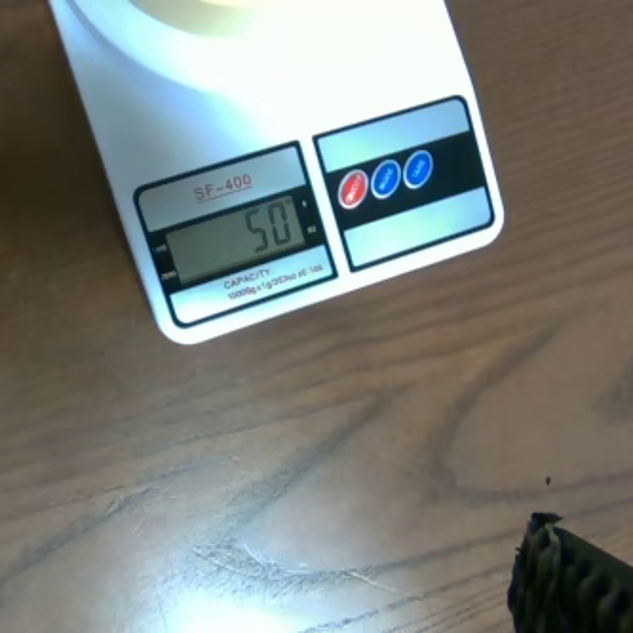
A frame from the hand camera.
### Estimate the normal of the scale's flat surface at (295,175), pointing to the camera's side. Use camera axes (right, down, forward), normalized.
(0.31, 0.03, -0.95)

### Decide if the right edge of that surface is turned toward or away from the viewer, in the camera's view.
away

